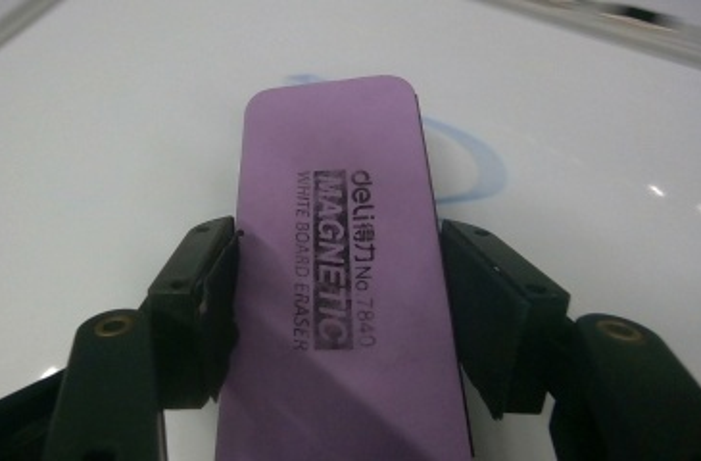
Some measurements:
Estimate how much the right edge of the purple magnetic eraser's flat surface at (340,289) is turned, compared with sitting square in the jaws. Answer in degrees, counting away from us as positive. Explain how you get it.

Normal (right, down, forward): (-0.04, -0.40, -0.92)
Line between the fingertips: (0.99, 0.01, 0.14)
Result: -10

